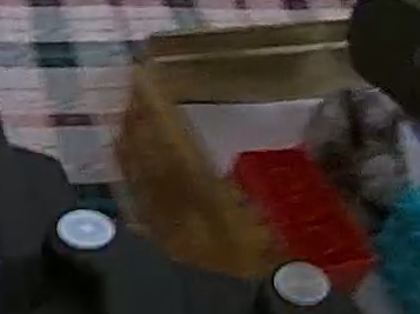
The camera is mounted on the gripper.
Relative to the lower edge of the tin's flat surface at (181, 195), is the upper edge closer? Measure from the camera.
Yep
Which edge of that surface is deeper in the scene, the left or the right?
The left edge
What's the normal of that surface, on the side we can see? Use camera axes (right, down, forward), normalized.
(-0.88, 0.08, -0.46)
